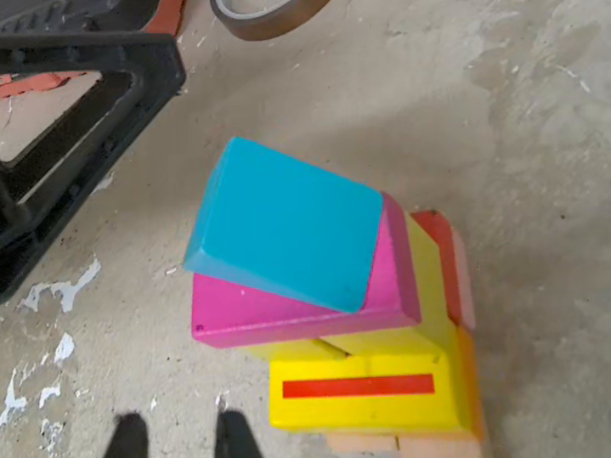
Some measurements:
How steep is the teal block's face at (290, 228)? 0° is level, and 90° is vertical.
50 degrees.
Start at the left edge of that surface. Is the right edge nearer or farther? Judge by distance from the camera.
Farther.
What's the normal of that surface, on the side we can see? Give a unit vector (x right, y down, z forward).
(0.35, -0.12, -0.93)
